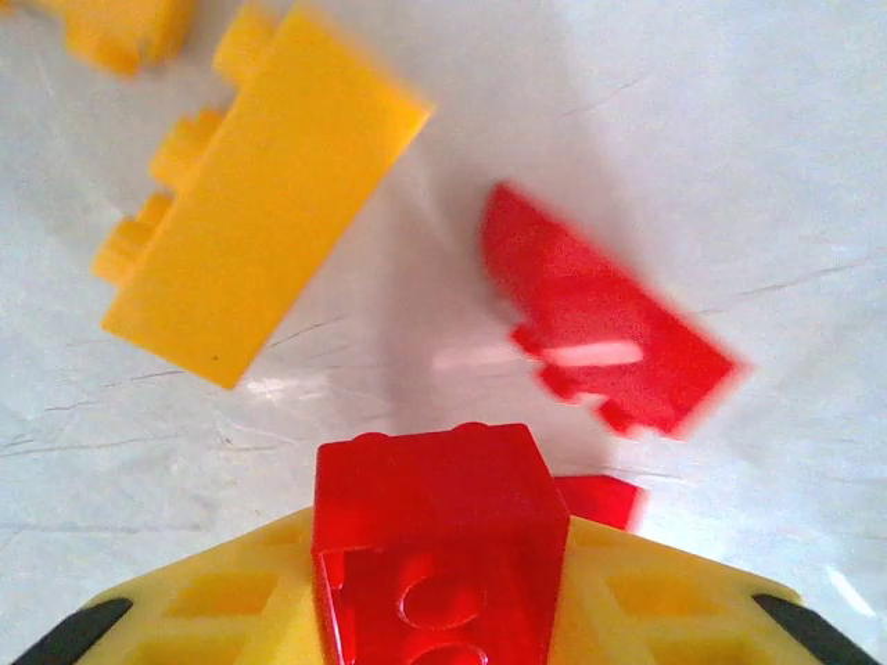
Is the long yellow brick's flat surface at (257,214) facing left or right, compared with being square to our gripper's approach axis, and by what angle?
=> Right by 11°.
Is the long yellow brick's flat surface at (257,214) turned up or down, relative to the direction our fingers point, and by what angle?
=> Down by 1°.
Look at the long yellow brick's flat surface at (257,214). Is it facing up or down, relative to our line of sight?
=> Down.
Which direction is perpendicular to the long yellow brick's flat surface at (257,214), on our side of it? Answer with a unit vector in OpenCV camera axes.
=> (0.20, 0.44, -0.88)
